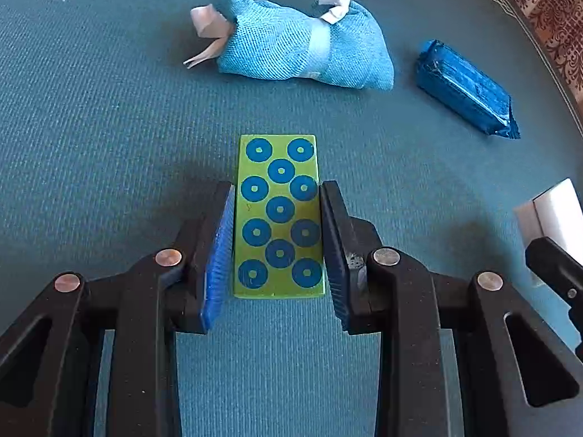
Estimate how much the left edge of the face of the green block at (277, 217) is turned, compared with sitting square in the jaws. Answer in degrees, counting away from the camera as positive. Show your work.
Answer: Normal (right, down, forward): (0.07, -0.26, -0.96)
Line between the fingertips: (1.00, 0.00, 0.04)
Result: -1
